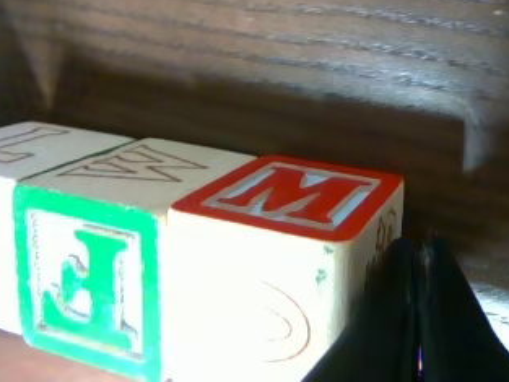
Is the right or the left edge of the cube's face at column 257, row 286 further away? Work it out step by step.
Normal (right, down, forward): [-0.49, 0.32, -0.81]
Result: the left edge
